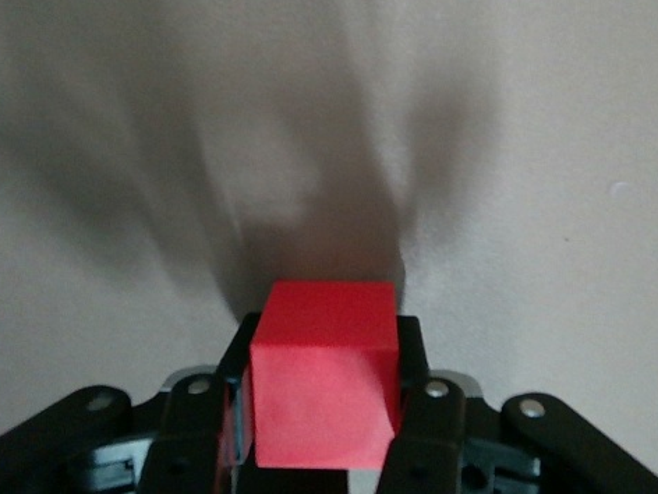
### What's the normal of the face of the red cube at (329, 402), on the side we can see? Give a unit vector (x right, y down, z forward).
(-0.04, 0.29, -0.96)

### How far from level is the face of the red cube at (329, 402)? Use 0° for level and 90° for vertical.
13 degrees

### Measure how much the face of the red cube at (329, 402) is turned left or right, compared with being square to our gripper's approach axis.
right by 1 degree

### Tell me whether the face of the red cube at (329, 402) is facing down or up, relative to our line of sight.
down

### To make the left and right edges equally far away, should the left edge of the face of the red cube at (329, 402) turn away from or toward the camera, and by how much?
turn it toward the camera by 2 degrees

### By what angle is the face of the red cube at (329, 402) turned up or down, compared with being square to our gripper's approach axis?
down by 3 degrees

